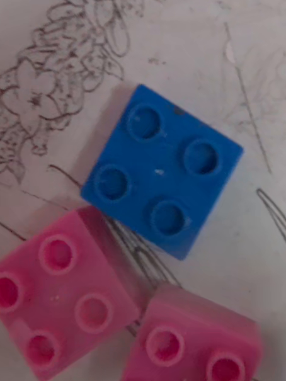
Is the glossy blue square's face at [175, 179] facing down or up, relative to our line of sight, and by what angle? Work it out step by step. Normal (right, down, forward): [-0.18, 0.03, -0.98]
Result: 0°
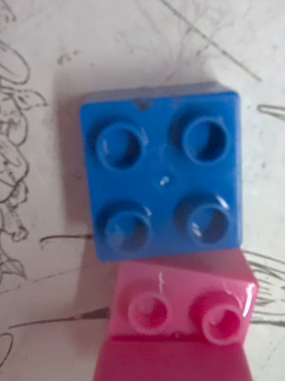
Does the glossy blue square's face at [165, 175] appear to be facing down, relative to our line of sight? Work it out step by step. Normal (right, down, forward): [-0.02, 0.33, -0.94]
Result: yes
